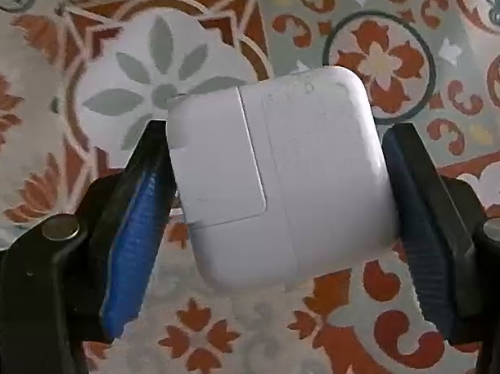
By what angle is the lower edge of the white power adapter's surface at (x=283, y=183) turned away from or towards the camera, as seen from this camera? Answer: 0°
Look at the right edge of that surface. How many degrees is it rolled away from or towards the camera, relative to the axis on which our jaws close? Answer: away by 2°
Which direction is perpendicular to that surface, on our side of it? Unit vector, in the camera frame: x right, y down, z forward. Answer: (-0.01, 0.01, -1.00)
